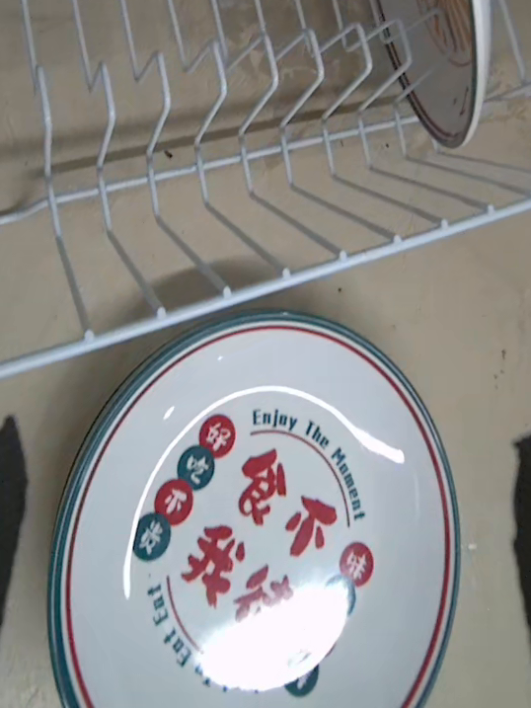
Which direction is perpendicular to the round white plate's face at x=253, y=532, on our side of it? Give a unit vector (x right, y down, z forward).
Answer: (0.35, 0.09, -0.93)
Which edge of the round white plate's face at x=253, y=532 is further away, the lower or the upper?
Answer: the lower edge
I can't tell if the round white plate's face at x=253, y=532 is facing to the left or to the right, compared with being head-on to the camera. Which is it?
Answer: right
